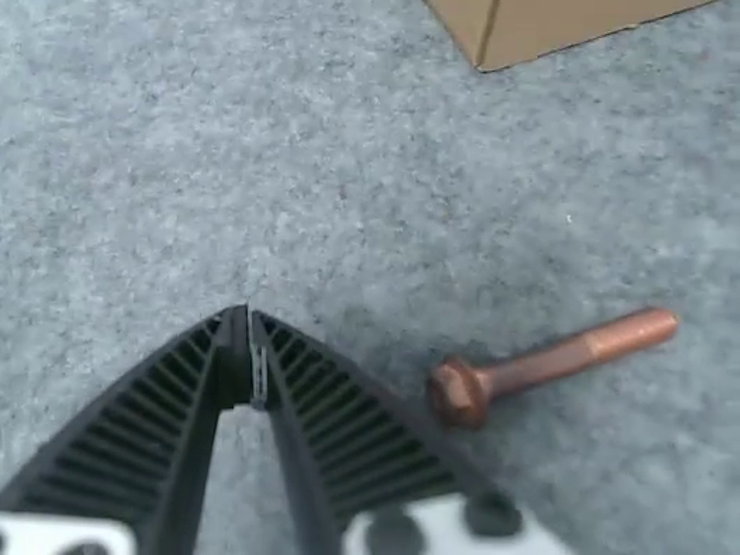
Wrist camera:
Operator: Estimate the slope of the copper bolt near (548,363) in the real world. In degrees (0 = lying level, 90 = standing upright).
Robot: 8°
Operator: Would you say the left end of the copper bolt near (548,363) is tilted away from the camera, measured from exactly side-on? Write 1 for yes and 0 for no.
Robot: 0
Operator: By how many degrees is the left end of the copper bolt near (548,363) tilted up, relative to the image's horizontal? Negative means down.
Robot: -19
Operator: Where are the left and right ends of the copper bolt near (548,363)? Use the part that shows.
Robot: (431,403) and (677,318)
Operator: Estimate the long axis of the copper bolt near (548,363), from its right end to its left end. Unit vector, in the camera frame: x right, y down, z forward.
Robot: (-0.90, 0.26, -0.34)
